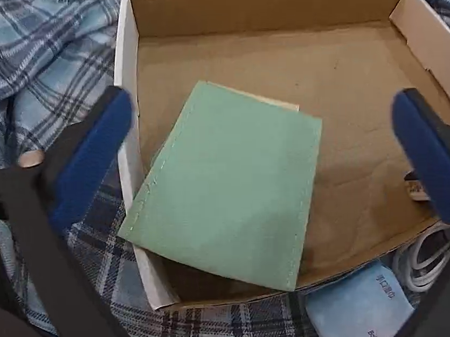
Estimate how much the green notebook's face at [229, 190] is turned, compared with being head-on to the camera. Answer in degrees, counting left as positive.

-10

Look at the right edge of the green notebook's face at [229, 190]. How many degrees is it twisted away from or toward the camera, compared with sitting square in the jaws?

away by 13 deg

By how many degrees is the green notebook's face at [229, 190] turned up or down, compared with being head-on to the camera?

up by 16 deg

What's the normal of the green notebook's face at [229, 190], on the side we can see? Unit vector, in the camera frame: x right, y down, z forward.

x=0.16, y=-0.33, z=-0.93

